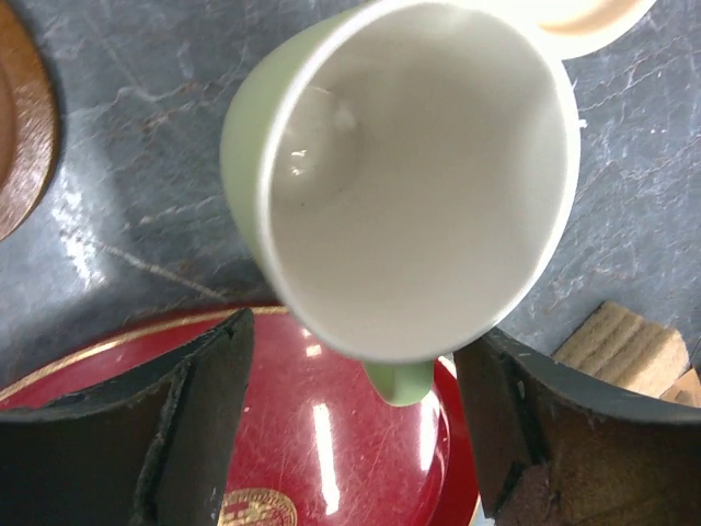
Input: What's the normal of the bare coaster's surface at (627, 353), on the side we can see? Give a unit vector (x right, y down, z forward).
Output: [-0.49, -0.60, -0.63]
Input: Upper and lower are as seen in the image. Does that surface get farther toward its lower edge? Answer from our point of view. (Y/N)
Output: N
